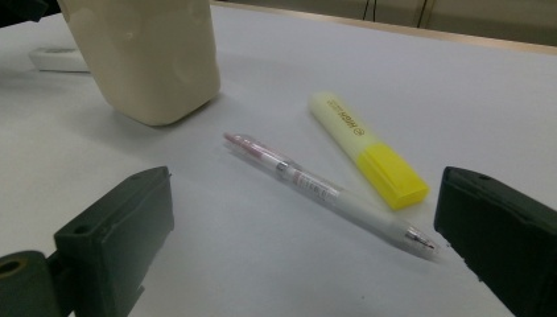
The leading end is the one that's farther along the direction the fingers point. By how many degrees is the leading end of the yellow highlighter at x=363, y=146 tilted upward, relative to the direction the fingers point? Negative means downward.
23
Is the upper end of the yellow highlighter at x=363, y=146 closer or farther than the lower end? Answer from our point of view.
farther
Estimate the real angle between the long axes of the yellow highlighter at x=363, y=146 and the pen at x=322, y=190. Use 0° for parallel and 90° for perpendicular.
30°
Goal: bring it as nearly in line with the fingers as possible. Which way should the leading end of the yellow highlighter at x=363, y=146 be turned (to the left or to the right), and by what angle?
turn it to the right by 21°
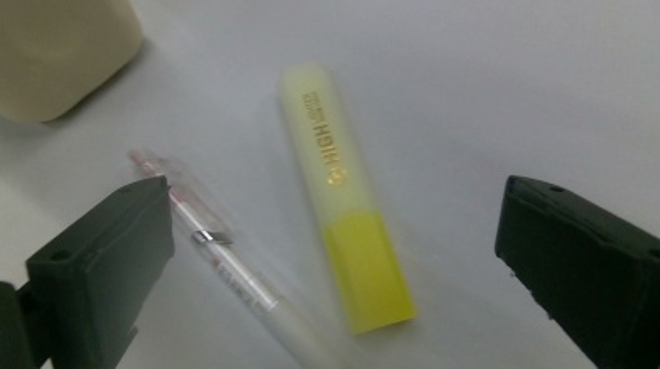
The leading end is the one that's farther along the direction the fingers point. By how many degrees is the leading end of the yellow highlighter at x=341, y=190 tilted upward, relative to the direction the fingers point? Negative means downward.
45
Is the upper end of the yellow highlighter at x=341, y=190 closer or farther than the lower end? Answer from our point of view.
farther
